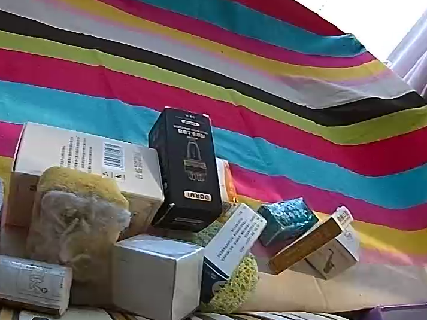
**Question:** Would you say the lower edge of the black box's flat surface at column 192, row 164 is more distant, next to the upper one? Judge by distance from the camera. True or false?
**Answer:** False

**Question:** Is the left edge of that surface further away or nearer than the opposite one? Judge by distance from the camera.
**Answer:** Nearer

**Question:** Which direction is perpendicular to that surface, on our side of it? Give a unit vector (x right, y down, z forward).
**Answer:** x=0.48, y=-0.50, z=-0.72

